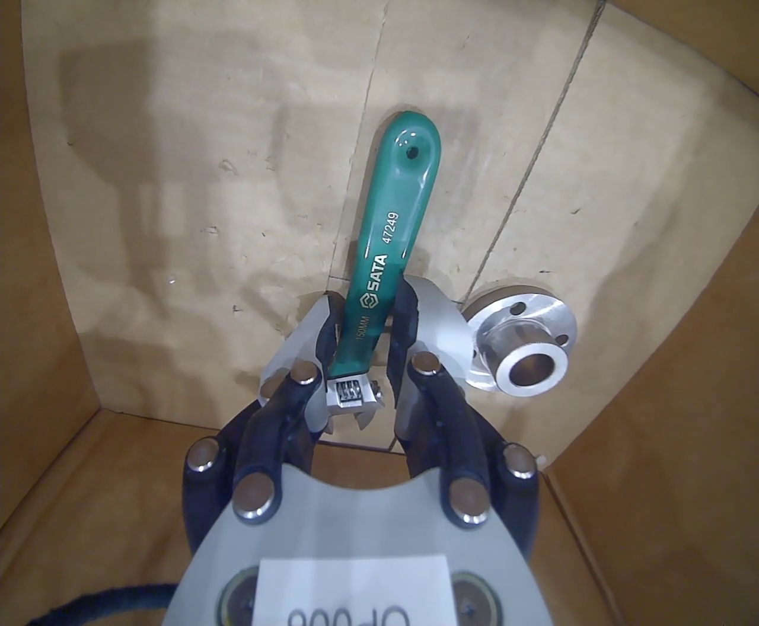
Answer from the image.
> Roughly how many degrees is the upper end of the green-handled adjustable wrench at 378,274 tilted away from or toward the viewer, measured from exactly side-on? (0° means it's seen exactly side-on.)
31° toward the viewer
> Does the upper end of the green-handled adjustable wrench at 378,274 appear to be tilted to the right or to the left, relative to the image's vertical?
to the right
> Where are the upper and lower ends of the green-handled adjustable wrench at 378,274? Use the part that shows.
422,114 and 337,421
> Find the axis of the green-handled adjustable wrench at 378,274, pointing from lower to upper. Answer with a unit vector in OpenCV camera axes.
x=0.25, y=-0.83, z=-0.50
